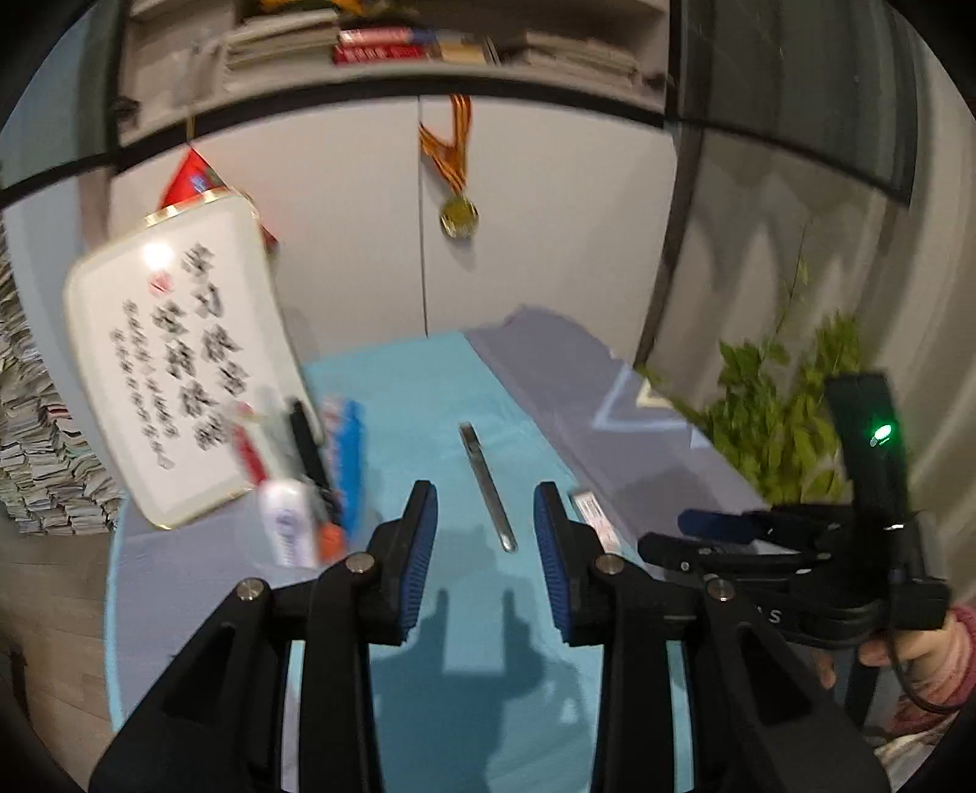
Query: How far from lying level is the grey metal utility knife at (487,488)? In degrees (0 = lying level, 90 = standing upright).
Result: 2°.
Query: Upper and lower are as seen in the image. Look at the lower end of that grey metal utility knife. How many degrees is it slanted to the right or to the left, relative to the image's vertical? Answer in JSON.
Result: {"direction": "right", "degrees": 21}
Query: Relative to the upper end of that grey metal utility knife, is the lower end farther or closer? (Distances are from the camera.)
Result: Closer.
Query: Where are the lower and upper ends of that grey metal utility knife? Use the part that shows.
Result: (513,553) and (463,422)
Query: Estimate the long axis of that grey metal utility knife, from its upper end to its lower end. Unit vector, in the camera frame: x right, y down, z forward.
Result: x=0.30, y=0.64, z=-0.71
